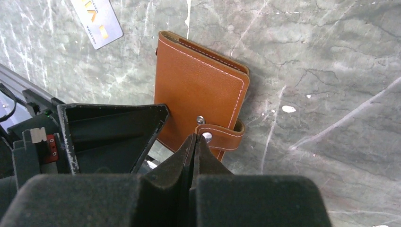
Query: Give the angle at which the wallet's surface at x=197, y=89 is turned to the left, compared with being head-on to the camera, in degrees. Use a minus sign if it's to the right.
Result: 37
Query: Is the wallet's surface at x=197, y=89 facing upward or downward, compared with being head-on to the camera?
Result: down
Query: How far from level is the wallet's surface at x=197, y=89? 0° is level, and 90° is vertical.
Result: 2°
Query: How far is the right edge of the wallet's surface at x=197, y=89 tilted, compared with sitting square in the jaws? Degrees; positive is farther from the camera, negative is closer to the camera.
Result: -32
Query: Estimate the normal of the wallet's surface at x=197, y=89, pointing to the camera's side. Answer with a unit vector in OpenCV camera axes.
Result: [-0.55, 0.46, -0.69]
